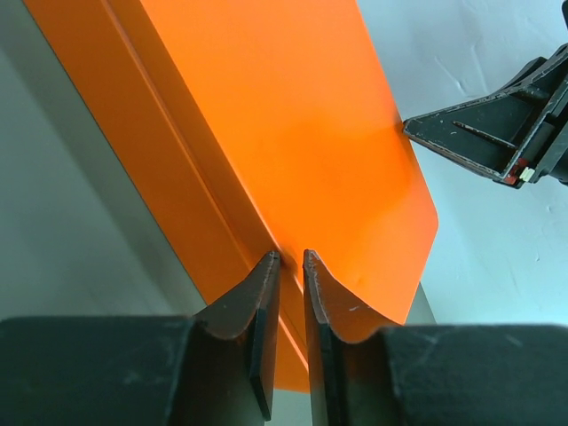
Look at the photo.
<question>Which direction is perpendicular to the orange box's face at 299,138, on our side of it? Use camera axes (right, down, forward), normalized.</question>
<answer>[0.74, -0.20, -0.64]</answer>
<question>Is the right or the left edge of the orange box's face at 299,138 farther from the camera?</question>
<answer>right</answer>
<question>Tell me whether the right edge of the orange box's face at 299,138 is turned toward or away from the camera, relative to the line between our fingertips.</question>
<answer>away</answer>
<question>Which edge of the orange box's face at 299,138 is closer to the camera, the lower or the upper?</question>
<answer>lower</answer>
